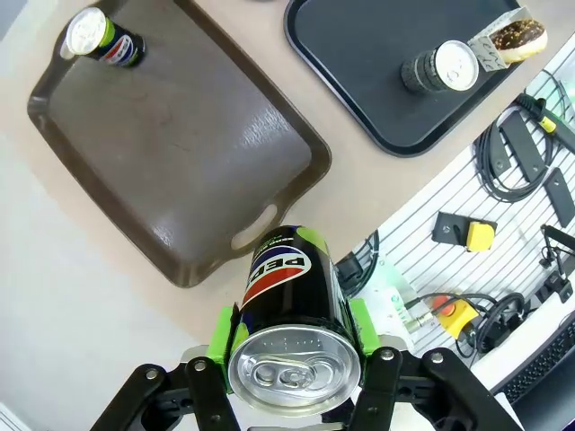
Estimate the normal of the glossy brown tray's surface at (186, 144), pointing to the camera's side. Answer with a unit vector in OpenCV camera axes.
(0.01, 0.30, -0.95)
